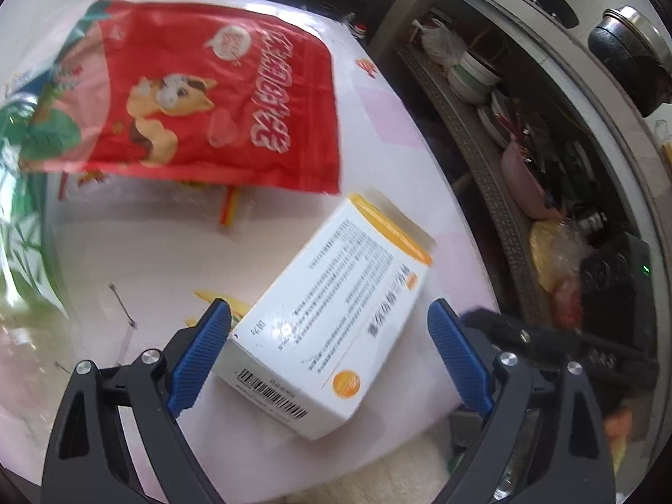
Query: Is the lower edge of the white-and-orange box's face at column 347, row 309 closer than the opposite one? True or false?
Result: true
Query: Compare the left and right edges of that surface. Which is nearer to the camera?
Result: left
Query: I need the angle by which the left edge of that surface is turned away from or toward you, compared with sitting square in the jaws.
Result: toward by 21°
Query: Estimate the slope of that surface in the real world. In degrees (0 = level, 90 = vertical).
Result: 6°
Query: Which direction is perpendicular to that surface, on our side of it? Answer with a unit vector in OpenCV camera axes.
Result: (0.41, -0.45, -0.80)
